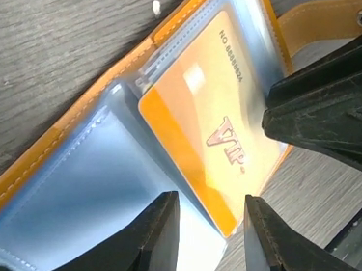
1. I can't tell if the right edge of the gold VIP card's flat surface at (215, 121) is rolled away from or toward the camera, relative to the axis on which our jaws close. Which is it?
Away from the camera.
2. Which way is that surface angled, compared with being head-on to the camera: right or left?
Right.
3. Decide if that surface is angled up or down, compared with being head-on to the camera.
Down.
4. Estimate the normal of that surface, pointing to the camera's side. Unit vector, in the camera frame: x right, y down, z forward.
(0.63, 0.22, -0.75)
